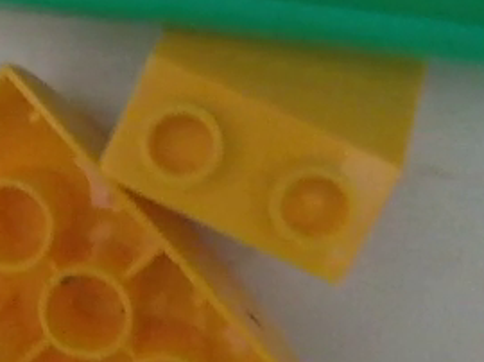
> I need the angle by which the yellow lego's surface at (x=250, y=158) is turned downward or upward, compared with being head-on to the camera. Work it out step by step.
Normal (right, down, forward): x=0.00, y=0.15, z=-0.99
Result: down by 7 deg
